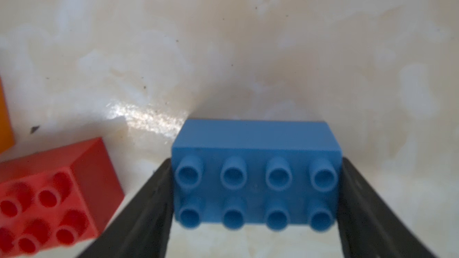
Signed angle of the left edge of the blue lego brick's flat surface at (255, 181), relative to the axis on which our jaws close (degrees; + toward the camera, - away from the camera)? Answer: 0
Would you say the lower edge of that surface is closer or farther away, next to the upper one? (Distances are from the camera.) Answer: farther away
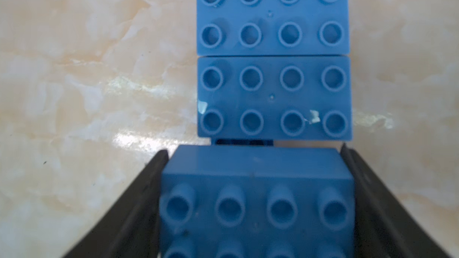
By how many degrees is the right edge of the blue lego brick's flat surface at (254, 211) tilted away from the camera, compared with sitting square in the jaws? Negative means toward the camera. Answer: -1
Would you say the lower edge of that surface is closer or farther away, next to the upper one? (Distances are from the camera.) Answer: farther away
